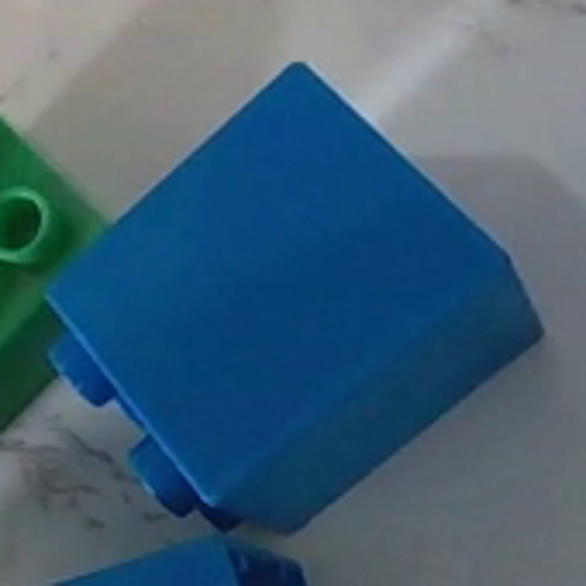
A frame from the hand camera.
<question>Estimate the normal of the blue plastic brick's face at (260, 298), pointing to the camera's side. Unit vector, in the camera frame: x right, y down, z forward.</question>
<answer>[-0.23, -0.26, -0.94]</answer>
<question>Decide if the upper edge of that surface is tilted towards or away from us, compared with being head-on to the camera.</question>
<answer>Away</answer>
